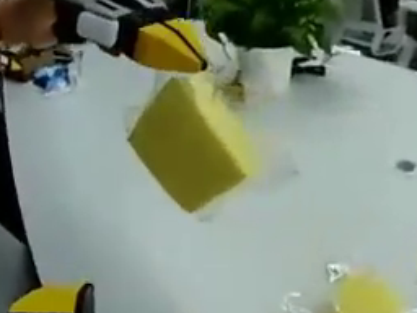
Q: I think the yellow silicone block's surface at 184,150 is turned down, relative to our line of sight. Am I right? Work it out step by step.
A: Normal (right, down, forward): [-0.53, 0.31, -0.79]
Result: Yep
